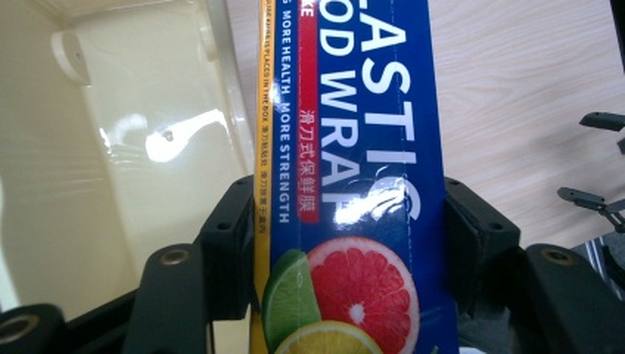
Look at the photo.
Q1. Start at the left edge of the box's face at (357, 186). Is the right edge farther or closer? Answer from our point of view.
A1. farther

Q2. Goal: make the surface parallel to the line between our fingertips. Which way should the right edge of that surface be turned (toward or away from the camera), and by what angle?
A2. turn it 7 degrees toward the camera

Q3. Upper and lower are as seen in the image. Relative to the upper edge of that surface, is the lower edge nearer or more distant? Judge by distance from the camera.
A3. nearer

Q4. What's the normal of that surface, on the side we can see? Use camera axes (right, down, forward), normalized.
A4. (0.11, -0.23, -0.97)

